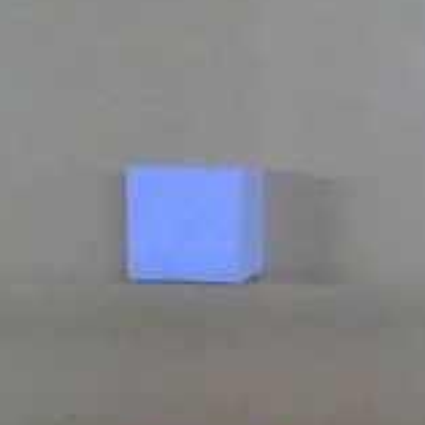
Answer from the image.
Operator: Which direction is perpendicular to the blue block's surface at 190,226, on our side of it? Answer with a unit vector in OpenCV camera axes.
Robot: (-0.26, 0.07, -0.96)
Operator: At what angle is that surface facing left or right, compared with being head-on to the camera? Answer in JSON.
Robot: {"direction": "left", "degrees": 17}
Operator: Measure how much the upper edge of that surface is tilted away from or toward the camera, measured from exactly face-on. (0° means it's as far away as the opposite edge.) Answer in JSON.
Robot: {"direction": "toward", "degrees": 5}
